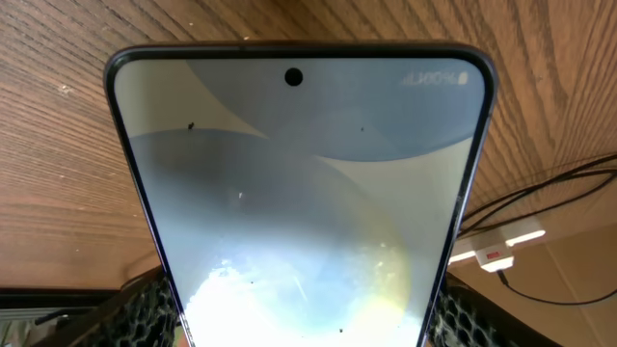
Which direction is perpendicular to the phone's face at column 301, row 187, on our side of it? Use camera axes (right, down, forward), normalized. [-0.04, 0.47, -0.88]
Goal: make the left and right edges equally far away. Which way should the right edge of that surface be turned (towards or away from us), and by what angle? Turn it 4° away from us.
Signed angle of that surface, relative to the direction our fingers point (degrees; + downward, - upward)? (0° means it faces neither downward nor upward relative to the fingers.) 2
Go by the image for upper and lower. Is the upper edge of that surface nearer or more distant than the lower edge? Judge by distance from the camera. Nearer.
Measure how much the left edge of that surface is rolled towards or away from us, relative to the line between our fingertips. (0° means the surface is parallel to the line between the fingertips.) 2° away from us.
